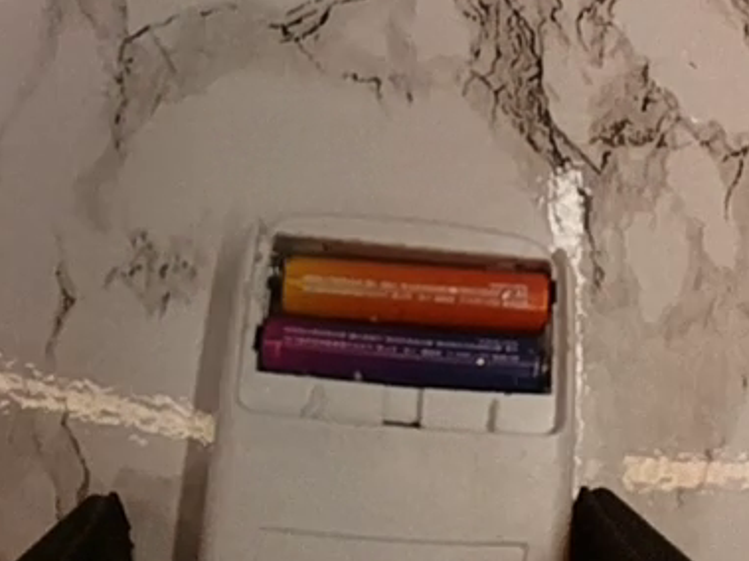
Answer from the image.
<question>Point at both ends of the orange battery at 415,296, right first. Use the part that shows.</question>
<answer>549,305 and 281,284</answer>
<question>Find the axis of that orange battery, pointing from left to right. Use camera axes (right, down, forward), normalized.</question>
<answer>x=1.00, y=0.08, z=0.04</answer>
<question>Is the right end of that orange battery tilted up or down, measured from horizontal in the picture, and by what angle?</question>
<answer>4° down</answer>
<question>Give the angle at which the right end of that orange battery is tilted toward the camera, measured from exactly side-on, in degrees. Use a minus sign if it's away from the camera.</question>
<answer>-6</answer>
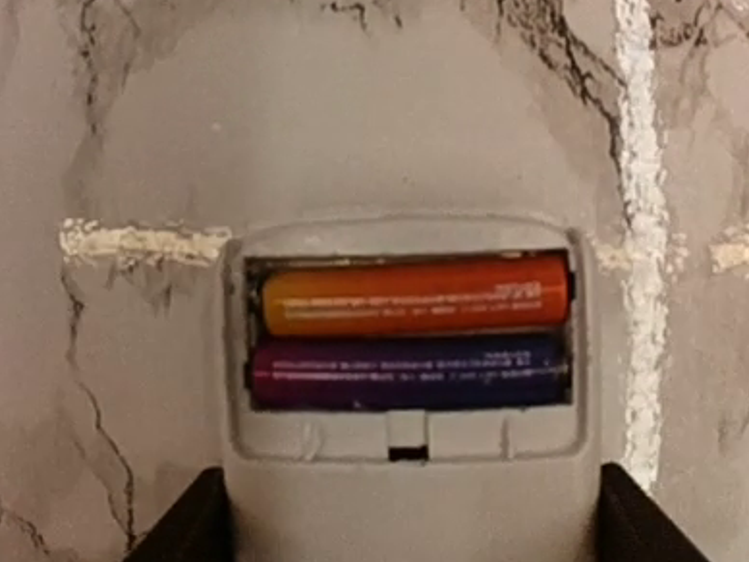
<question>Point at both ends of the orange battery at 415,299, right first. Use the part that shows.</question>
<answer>568,289 and 261,303</answer>
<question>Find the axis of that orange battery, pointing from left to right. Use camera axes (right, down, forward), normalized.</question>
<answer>x=1.00, y=-0.04, z=-0.07</answer>
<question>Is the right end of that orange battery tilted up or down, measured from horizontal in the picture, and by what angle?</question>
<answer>3° up</answer>
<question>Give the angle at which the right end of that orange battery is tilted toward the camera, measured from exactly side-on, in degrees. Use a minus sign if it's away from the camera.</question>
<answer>0</answer>
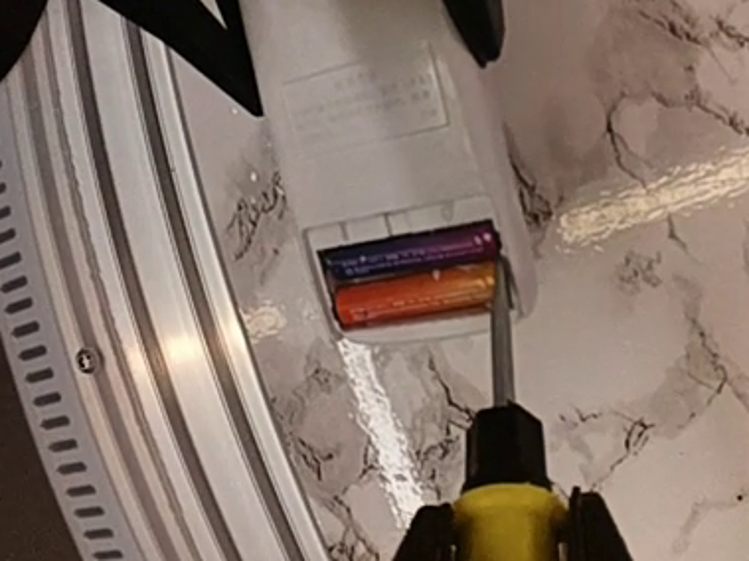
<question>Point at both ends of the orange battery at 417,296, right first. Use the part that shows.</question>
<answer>498,283 and 336,309</answer>
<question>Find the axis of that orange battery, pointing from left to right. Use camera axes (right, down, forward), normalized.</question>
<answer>x=0.90, y=-0.16, z=-0.41</answer>
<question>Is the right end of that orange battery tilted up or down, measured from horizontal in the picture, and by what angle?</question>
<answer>9° up</answer>
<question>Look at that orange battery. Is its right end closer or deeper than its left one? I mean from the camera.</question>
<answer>Closer</answer>
